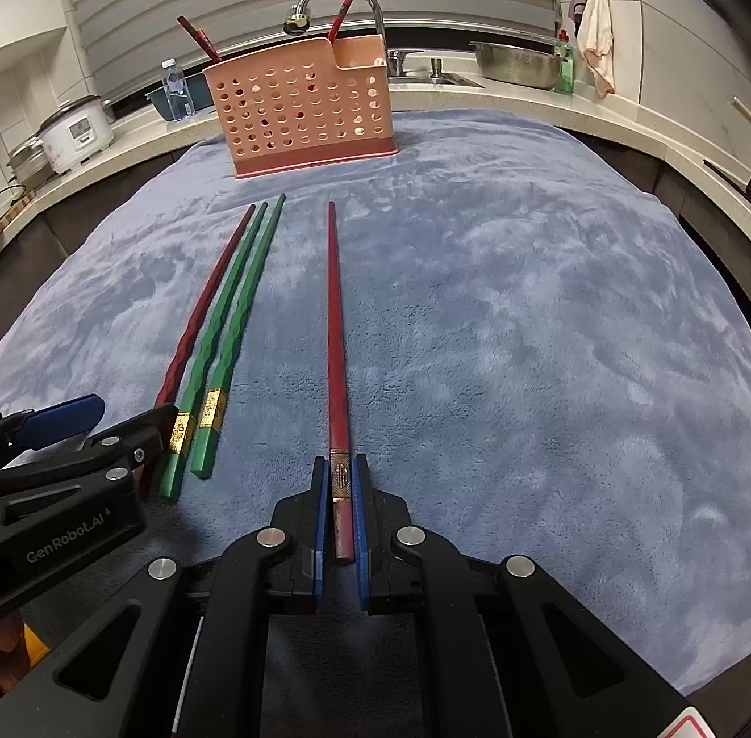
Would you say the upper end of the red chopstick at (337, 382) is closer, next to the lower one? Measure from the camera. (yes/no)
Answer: no
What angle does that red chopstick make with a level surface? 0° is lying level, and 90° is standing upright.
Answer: 2°
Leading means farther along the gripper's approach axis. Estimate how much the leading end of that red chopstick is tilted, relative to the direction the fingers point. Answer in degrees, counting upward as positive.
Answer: 38
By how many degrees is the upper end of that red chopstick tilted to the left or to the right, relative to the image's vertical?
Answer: 2° to the left
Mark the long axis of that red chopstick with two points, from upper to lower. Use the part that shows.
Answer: (331, 201) and (343, 563)
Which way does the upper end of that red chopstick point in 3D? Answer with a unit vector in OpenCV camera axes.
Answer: [-0.09, -0.77, 0.63]
